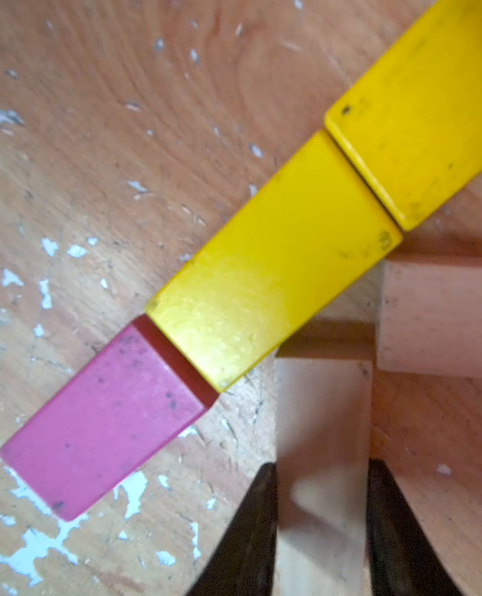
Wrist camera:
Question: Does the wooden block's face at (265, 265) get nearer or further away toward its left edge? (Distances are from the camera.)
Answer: further away

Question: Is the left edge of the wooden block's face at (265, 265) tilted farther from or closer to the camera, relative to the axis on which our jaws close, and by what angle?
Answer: farther by 3 degrees

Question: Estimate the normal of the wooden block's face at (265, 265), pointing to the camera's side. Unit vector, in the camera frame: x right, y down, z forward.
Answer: [-0.30, 0.27, -0.92]

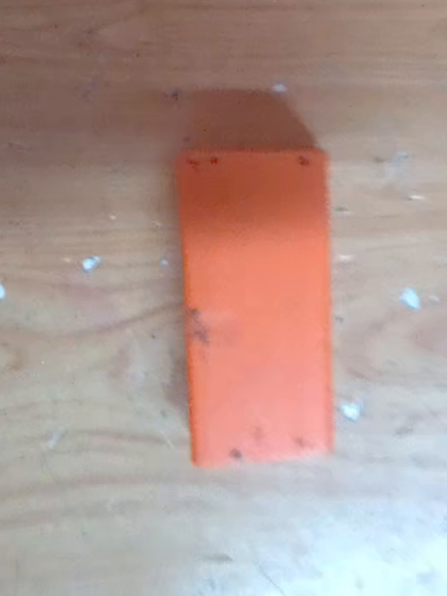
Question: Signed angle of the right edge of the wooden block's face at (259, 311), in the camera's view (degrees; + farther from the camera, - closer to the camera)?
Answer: 3

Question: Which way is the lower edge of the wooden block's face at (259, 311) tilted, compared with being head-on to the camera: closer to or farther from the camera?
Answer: farther

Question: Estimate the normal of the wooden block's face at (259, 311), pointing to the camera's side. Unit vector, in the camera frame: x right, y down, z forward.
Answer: [0.01, 0.20, -0.98]

